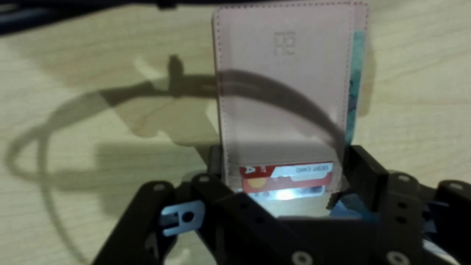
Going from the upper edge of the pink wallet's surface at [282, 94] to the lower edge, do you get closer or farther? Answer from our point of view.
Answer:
Farther
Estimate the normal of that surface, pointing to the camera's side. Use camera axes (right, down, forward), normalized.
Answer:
x=0.06, y=0.33, z=-0.94
